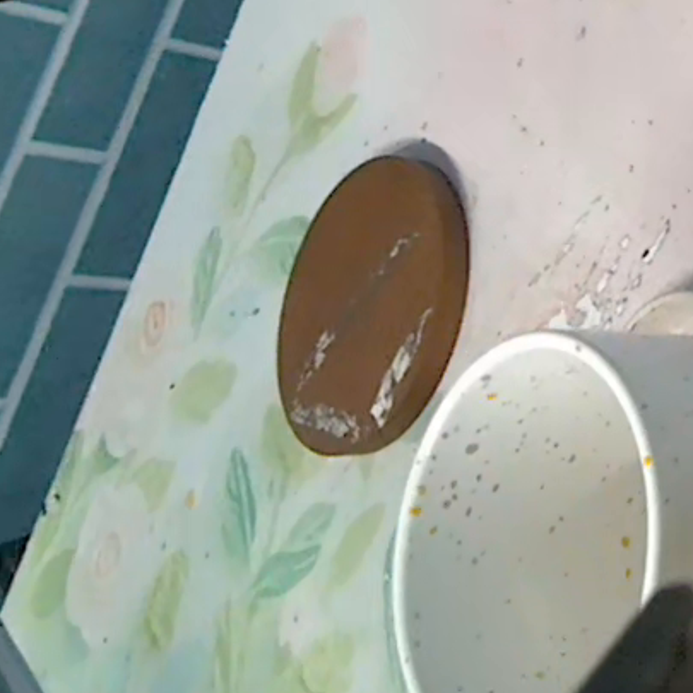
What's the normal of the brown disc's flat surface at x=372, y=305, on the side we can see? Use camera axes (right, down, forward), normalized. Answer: [-0.85, -0.12, -0.51]
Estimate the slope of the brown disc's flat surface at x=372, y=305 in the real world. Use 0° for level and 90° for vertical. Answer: 1°
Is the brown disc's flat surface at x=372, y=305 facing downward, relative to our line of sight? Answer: no
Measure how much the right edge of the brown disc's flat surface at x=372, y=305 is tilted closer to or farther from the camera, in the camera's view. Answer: closer by 58°
